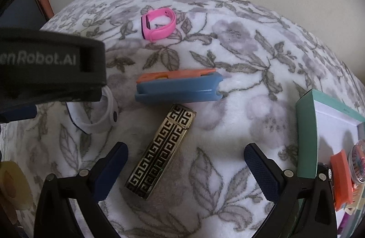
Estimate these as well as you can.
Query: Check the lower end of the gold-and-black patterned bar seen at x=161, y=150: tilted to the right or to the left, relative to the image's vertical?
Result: to the left
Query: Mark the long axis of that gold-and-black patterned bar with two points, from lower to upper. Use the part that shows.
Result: x=135, y=193 and x=186, y=107
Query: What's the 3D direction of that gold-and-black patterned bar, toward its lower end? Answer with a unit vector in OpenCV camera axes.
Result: [-0.48, 0.83, -0.29]
